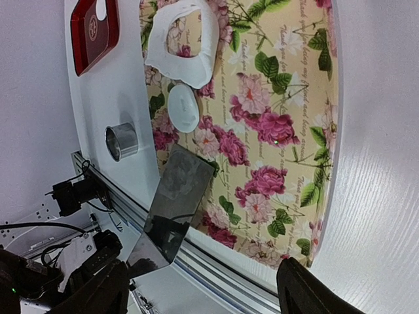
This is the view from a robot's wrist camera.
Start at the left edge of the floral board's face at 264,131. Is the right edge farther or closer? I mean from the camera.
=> closer
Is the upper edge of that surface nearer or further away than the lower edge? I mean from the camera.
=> nearer
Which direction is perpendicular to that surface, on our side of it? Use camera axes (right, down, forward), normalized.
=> [-0.67, 0.31, -0.67]
